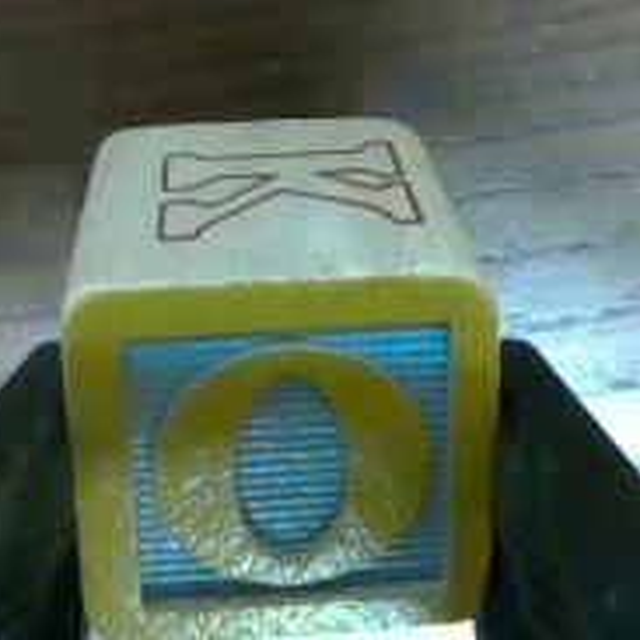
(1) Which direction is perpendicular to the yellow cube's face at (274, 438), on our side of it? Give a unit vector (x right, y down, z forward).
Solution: (0.09, 0.45, -0.89)
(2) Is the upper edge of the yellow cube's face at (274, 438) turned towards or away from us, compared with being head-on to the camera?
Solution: Towards us
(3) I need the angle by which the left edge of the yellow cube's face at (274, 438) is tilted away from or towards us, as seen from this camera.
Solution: Towards us by 4°
